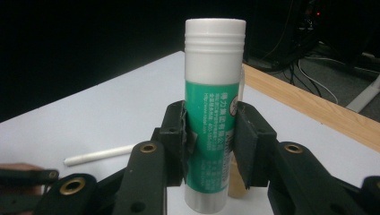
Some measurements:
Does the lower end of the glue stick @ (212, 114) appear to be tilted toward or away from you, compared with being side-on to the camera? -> Away from me.
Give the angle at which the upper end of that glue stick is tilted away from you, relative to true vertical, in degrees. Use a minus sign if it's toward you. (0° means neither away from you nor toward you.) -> 24
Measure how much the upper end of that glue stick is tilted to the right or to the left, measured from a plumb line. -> 1 degree to the right.
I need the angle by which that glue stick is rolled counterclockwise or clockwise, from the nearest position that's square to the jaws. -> 0 degrees.
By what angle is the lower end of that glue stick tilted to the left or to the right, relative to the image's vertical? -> 2 degrees to the left.
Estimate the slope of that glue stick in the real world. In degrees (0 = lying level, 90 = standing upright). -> 66 degrees.
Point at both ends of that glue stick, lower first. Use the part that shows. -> (208, 213) and (216, 19)
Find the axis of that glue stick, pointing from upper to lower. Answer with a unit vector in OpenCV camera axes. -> (0.00, 0.95, 0.31)
